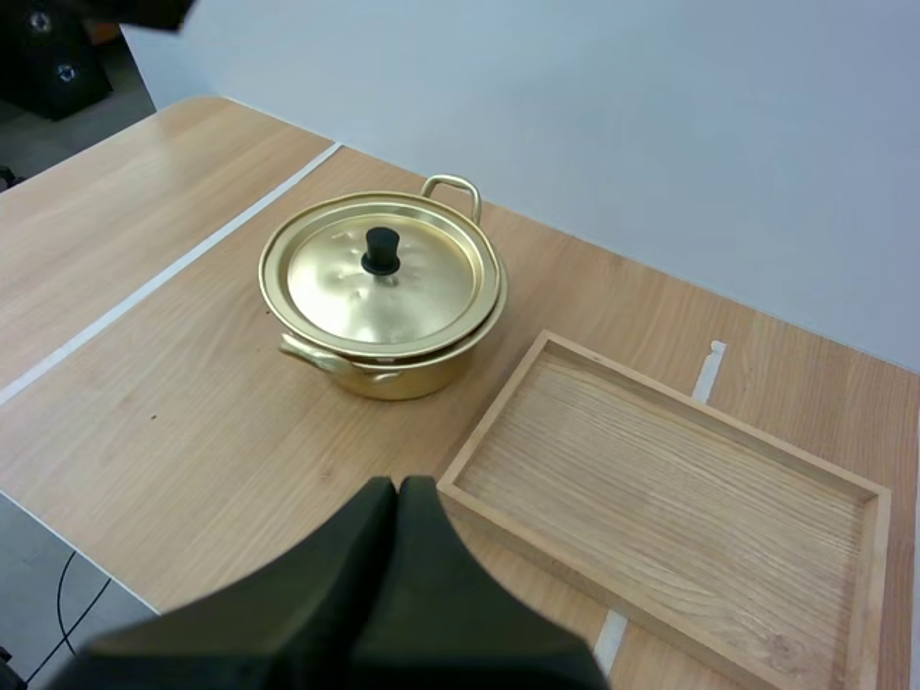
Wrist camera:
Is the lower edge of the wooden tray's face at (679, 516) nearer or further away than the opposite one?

Nearer.

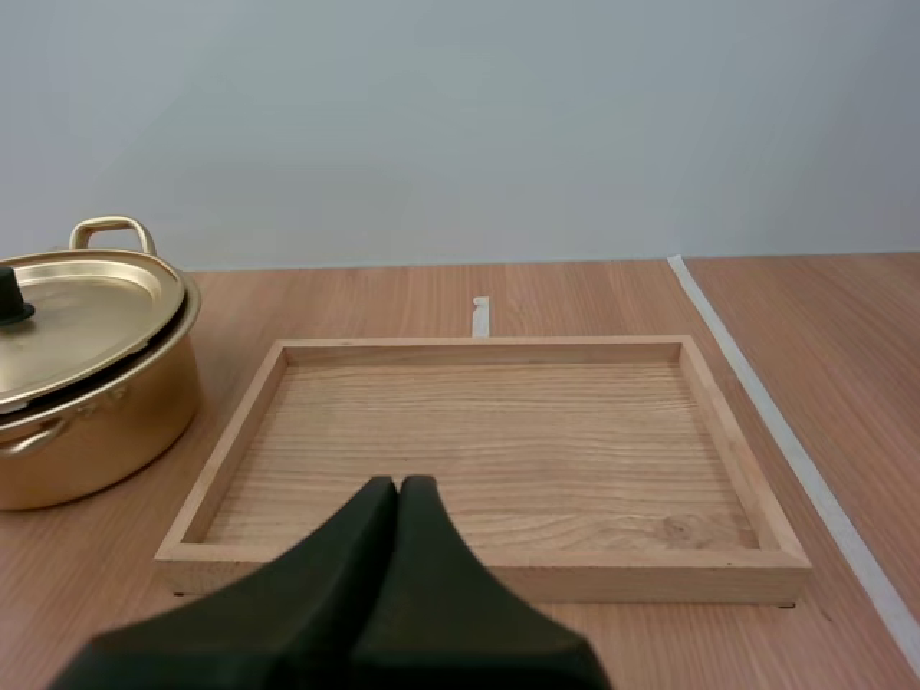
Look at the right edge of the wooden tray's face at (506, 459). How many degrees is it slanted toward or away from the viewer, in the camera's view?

0°.

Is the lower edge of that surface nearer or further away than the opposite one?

Nearer.

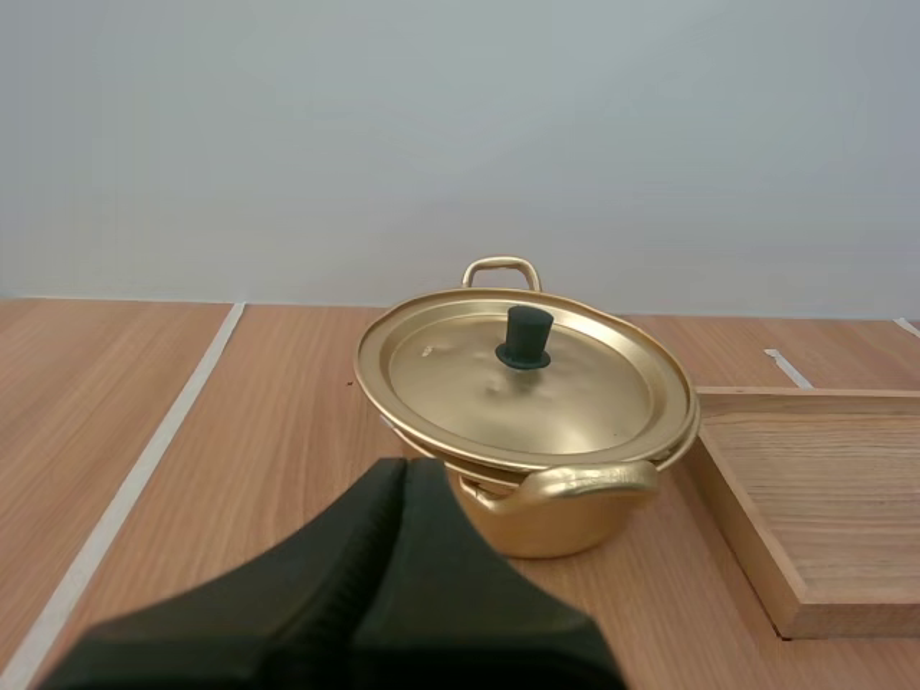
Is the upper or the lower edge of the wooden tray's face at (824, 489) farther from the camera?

The upper edge.

